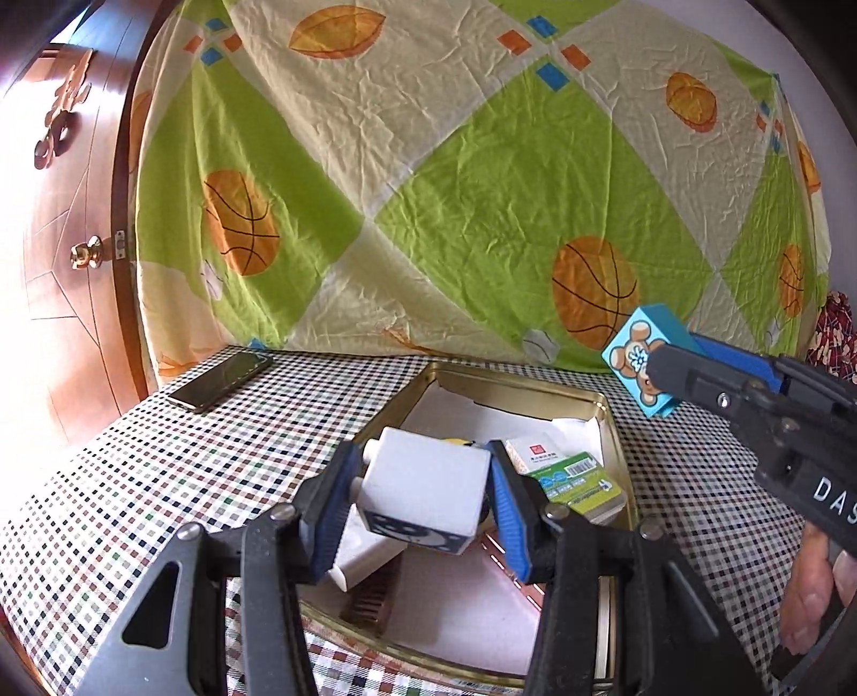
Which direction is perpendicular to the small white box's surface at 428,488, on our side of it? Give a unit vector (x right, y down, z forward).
[0.03, -0.73, -0.69]
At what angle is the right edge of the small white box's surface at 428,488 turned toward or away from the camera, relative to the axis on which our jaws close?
0 deg.
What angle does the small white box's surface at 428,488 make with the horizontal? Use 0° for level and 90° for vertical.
23 deg.
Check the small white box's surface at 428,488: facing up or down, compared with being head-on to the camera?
Up.
